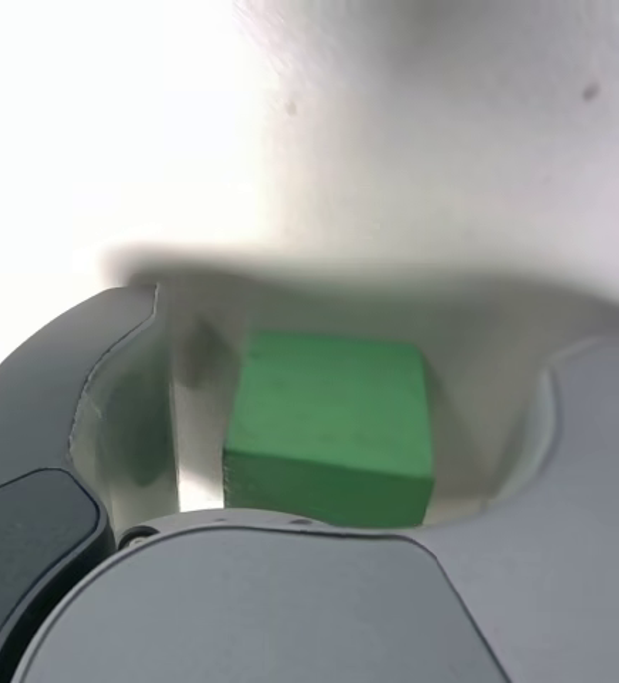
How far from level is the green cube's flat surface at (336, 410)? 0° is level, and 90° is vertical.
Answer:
90°
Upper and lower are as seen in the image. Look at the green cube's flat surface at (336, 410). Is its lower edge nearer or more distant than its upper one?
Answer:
nearer
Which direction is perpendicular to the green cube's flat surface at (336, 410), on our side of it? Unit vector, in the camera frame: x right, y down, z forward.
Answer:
(0.06, -0.79, -0.61)
